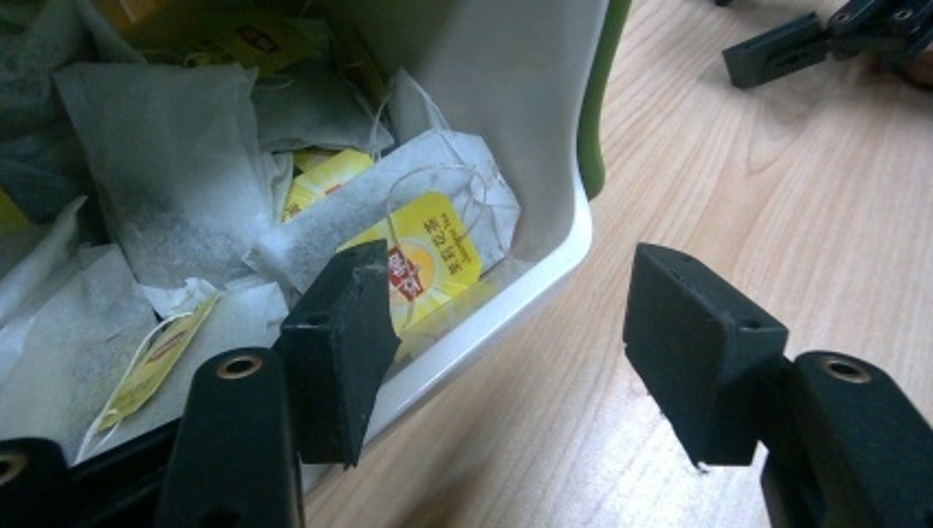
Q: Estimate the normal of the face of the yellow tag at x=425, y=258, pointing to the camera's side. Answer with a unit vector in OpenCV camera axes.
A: [0.43, 0.18, -0.89]
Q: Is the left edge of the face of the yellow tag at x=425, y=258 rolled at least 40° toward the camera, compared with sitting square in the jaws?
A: Nope
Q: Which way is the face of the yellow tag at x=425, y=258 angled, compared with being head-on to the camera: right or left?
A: Right
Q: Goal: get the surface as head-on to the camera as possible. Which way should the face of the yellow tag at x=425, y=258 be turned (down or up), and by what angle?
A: Turn it 11° up
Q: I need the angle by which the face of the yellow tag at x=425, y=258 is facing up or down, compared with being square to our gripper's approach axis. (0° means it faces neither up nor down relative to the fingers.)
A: 6° up
